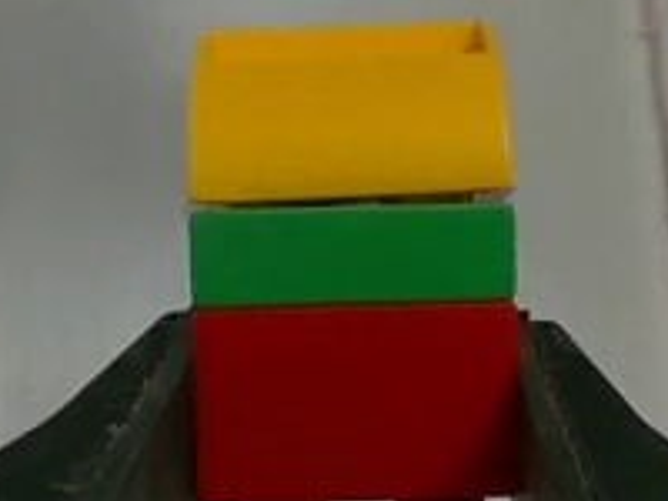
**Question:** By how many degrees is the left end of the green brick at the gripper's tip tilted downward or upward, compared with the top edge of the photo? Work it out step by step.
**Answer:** Ends: left (191, 260); right (515, 248)
Result: down by 2°

